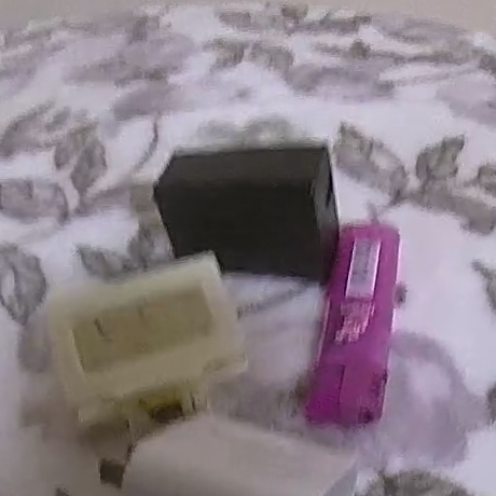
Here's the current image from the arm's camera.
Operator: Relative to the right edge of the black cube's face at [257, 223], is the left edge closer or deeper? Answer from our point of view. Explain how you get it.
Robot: Normal (right, down, forward): x=-0.26, y=0.60, z=-0.75
Result: Deeper
